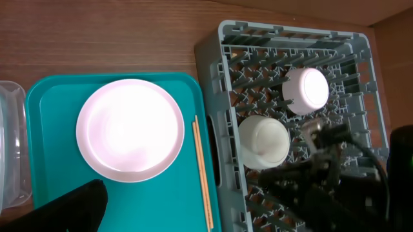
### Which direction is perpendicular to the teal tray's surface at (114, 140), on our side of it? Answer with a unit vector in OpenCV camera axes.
[0.39, -0.07, -0.92]

